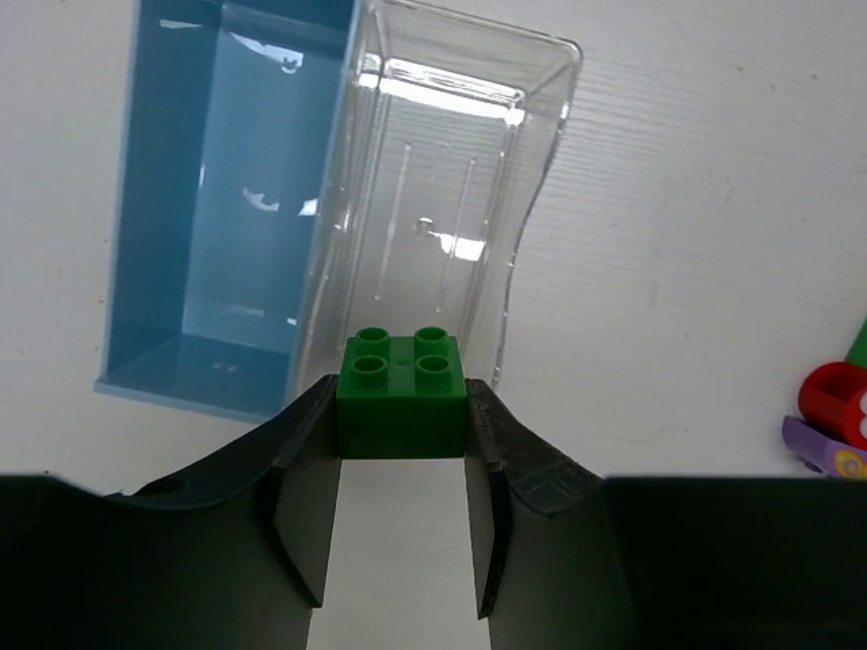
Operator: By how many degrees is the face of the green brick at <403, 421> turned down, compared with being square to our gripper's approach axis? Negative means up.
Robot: -24
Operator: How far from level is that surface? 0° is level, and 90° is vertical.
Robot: 13°.
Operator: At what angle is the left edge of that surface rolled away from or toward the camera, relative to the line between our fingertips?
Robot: Away from the camera by 1°.
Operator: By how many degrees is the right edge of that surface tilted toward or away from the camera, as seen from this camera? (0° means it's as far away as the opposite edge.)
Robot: Toward the camera by 4°.
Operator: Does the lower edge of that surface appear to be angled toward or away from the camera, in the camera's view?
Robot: Away from the camera.
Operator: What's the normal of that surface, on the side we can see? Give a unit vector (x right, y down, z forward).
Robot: [-0.01, 0.43, -0.90]
